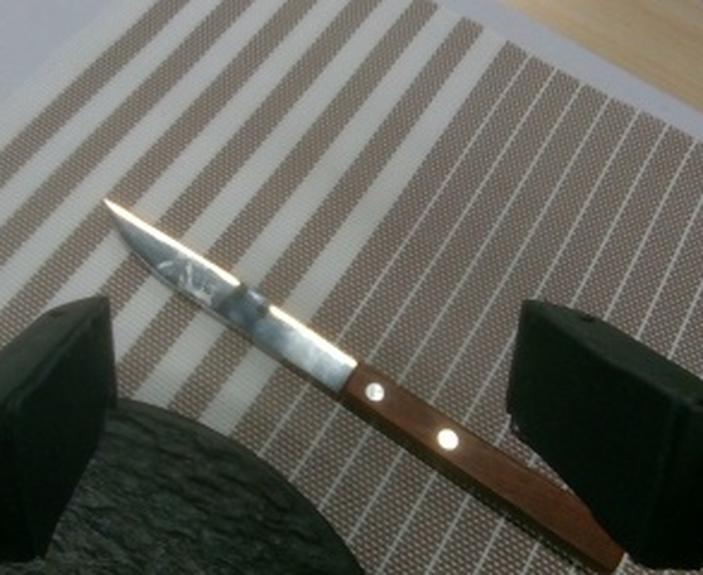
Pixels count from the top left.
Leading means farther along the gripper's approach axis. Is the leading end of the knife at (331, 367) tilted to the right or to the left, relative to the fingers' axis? Left.
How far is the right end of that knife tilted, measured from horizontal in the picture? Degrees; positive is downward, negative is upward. 34
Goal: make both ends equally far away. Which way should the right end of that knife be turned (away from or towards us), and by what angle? Turn it away from us by 4 deg.
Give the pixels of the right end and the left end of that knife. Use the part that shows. (620, 560) and (98, 212)
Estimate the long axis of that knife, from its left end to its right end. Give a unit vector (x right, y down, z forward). (0.84, 0.53, -0.10)
